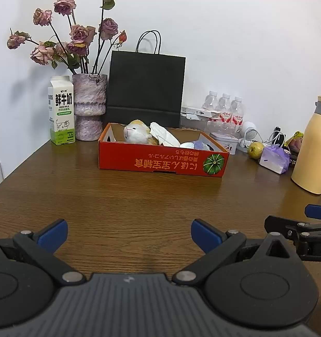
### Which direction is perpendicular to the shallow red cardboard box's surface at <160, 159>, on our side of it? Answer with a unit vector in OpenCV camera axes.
[0.13, 0.45, -0.88]

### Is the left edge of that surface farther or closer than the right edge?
closer

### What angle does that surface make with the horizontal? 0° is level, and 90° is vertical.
88 deg

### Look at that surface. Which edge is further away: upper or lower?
the lower edge

